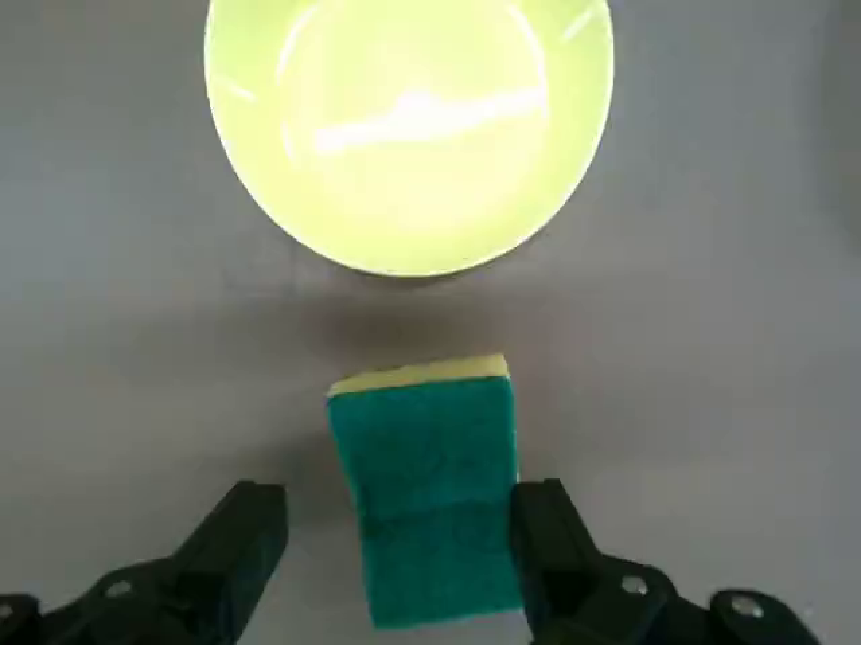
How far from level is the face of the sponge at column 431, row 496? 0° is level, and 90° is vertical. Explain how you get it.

Normal (right, down, forward): [0.00, 0.21, -0.98]
Up: [0.01, 0.19, -0.98]
Result: 1°

